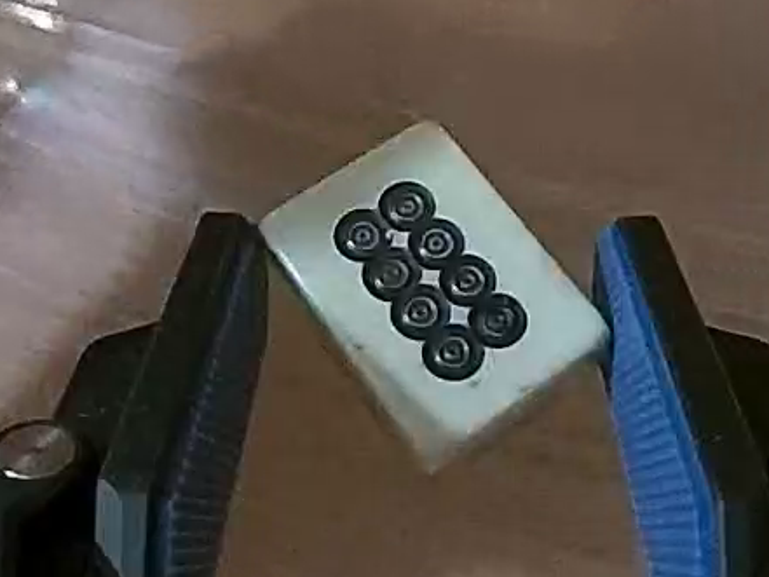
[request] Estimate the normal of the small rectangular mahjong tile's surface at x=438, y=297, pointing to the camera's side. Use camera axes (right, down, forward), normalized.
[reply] [-0.12, -0.32, -0.94]
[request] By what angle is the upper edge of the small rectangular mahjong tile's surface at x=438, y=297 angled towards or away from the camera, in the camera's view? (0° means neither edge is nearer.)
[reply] Away by 18 degrees
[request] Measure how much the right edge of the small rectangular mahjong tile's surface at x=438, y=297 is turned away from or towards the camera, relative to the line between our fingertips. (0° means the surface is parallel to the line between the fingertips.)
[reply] Towards by 6 degrees
